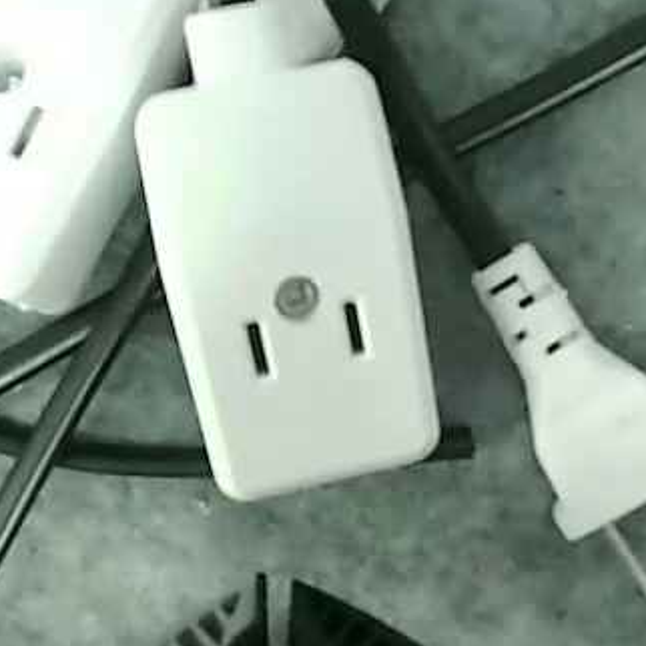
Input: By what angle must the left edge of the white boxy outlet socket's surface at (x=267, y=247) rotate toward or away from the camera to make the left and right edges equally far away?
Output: turn it away from the camera by 3°
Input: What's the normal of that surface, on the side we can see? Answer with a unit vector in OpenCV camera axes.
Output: [0.10, 0.15, -0.98]
